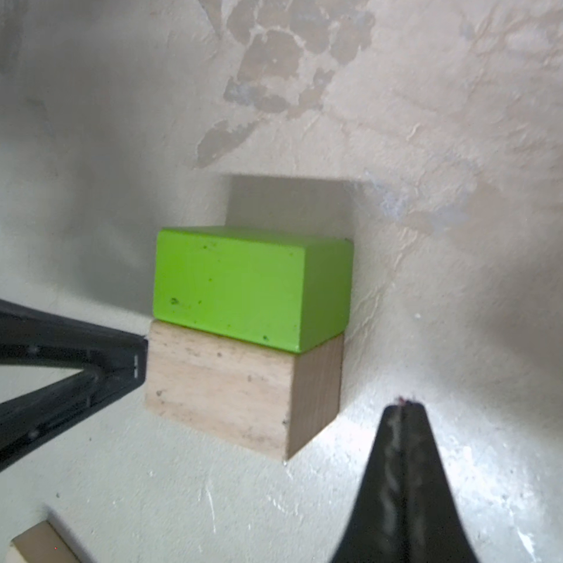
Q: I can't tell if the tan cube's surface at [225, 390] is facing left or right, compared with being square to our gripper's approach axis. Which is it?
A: left
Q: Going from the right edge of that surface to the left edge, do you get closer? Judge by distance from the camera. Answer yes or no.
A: no
